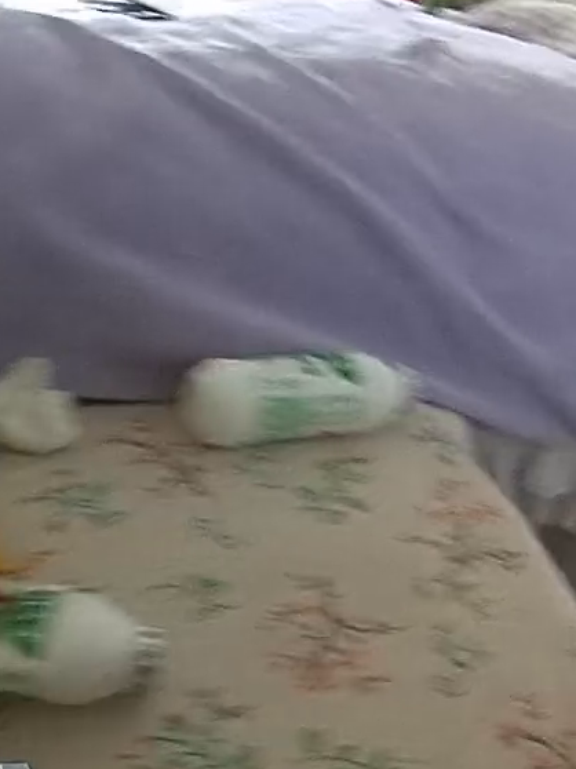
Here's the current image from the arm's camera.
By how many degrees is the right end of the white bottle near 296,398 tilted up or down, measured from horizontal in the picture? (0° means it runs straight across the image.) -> Up by 6 deg.
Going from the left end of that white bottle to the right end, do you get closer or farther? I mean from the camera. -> Farther.
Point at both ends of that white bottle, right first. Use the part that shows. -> 413,387 and 178,411
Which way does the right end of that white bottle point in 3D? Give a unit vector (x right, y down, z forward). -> x=0.90, y=-0.11, z=0.42
